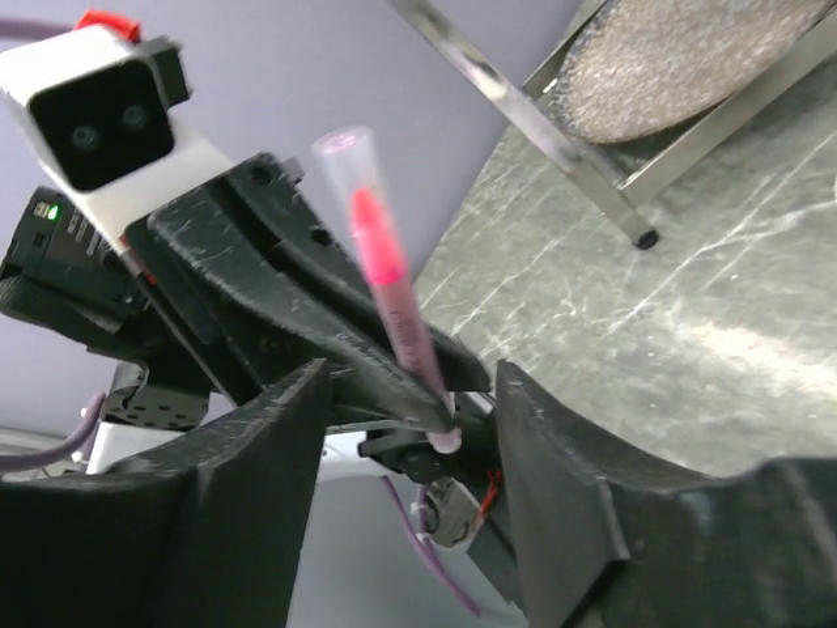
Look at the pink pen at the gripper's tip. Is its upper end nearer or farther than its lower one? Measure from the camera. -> Nearer
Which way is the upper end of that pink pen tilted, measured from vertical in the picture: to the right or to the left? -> To the left
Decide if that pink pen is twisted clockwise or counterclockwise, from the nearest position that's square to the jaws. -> Counterclockwise
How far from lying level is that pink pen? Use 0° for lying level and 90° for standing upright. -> 54 degrees
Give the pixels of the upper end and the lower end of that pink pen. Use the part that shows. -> (339, 131) and (437, 413)
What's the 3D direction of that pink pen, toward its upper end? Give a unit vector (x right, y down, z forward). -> x=-0.26, y=-0.79, z=-0.56
